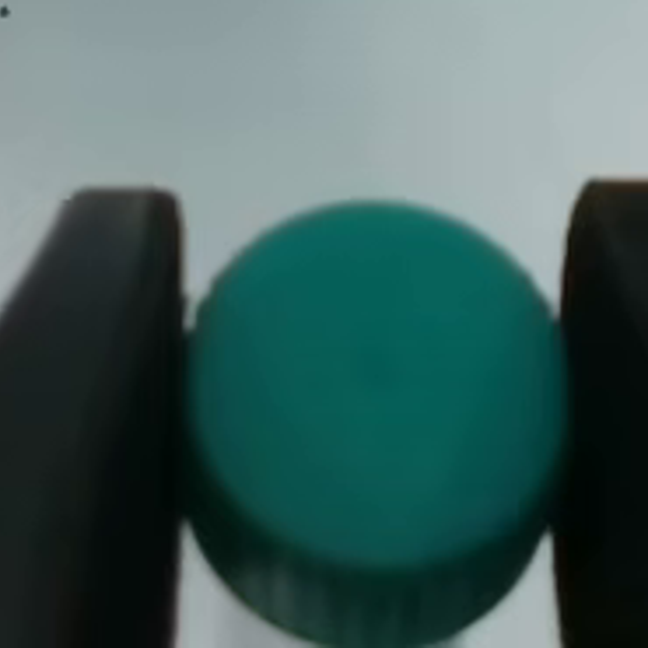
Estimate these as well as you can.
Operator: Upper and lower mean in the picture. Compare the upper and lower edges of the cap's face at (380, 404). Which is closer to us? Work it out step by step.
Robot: Normal (right, down, forward): x=0.08, y=-0.52, z=-0.85
Result: Lower
